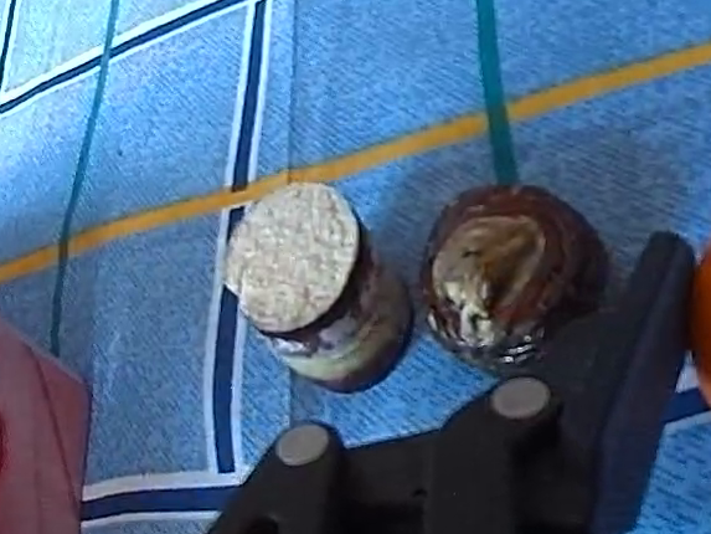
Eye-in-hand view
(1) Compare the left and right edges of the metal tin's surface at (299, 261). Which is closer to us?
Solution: Right.
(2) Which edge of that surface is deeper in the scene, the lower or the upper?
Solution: Upper.
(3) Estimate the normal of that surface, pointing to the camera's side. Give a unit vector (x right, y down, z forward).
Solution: [-0.43, -0.45, -0.78]
